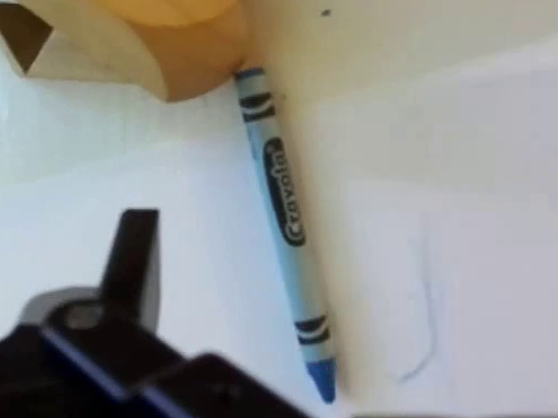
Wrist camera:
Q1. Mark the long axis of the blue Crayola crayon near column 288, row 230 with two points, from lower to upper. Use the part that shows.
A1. column 330, row 401 and column 248, row 67

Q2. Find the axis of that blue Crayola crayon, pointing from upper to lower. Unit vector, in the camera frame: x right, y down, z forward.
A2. (0.23, 0.97, 0.09)

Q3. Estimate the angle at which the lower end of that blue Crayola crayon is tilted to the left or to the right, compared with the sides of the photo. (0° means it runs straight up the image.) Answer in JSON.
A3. {"direction": "right", "degrees": 14}

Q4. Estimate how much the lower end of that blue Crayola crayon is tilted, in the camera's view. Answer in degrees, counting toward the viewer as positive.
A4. -7

